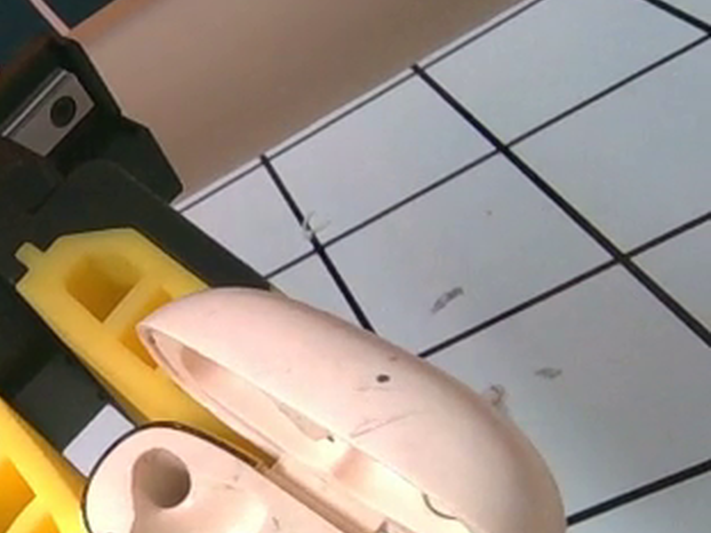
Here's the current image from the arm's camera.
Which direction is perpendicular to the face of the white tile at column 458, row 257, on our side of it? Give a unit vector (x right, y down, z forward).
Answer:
(-0.35, -0.66, -0.66)
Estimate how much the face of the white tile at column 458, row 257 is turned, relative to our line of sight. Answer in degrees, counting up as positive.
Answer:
44
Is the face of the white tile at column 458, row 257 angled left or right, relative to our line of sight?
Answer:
left
